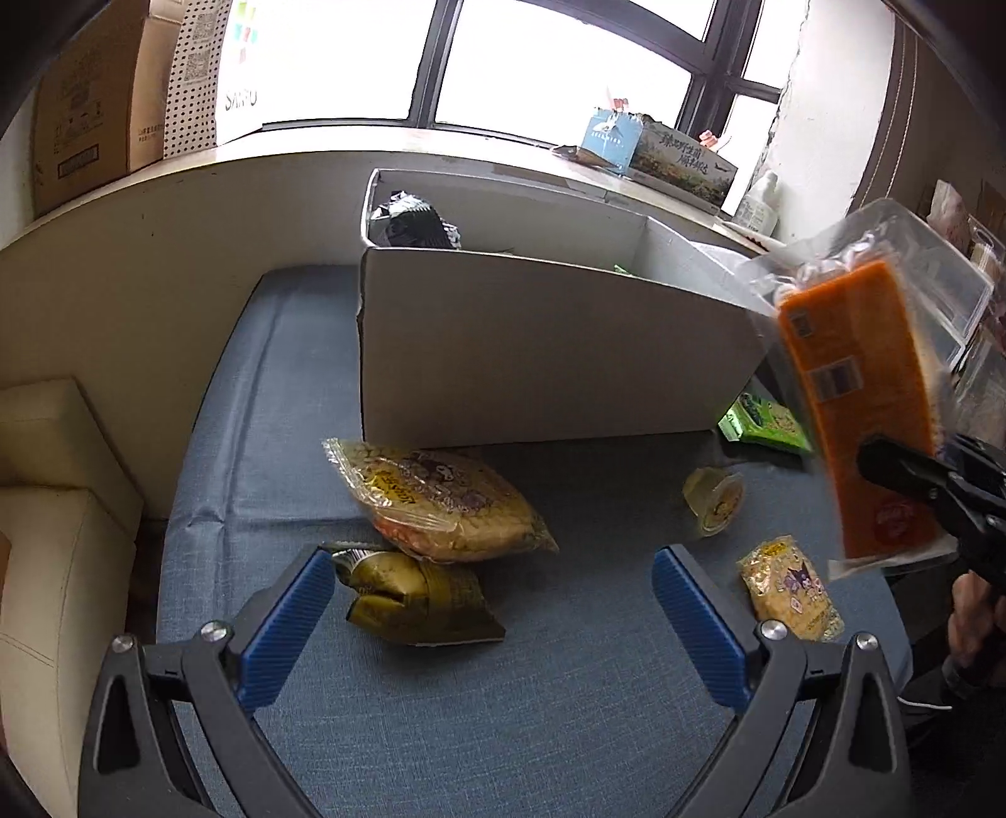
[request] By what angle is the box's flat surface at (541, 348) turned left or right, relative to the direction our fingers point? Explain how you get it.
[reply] Normal (right, down, forward): x=0.27, y=0.69, z=-0.67
Fingers: x=-0.03, y=-0.20, z=0.98
Result: 18 degrees right
